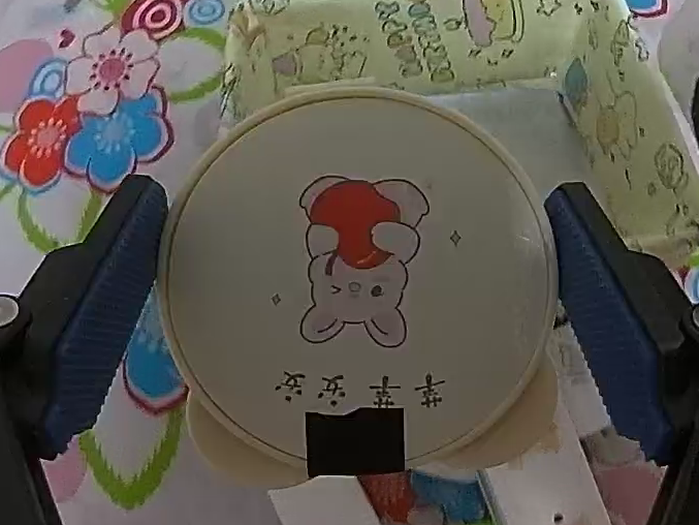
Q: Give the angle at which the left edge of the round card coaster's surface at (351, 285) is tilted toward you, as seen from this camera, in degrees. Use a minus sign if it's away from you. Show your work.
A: Normal (right, down, forward): [-0.05, 0.01, -1.00]
Result: -3
